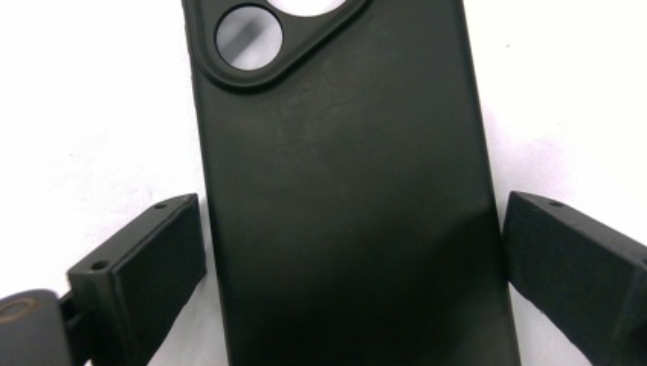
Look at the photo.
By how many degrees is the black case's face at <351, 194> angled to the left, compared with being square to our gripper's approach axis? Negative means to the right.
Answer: 0
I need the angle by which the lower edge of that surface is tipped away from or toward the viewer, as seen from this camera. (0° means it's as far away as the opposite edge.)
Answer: 0 degrees
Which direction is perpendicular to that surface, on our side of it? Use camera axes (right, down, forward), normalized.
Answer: [0.00, -0.03, -1.00]
